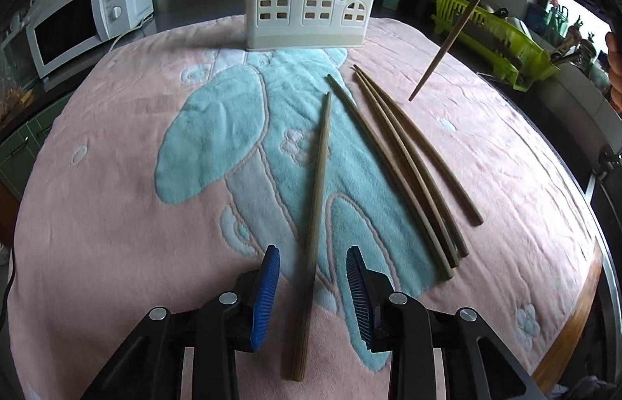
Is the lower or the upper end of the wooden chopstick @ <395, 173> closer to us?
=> lower
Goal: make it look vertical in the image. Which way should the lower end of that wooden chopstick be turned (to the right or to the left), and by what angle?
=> turn it 31° left
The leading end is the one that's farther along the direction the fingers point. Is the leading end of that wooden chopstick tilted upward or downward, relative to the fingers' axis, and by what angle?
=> 42° up
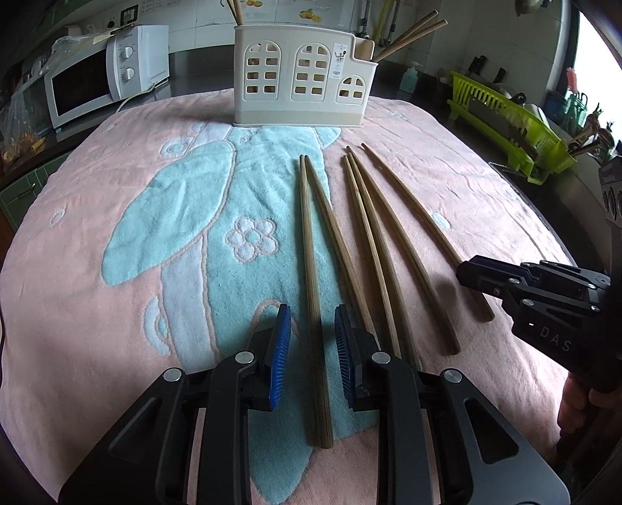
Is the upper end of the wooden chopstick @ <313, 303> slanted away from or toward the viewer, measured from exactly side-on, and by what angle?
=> 38° away
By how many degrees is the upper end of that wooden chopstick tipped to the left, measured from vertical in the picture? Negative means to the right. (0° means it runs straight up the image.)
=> 5
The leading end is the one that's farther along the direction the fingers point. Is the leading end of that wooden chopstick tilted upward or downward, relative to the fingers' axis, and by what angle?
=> 37° up
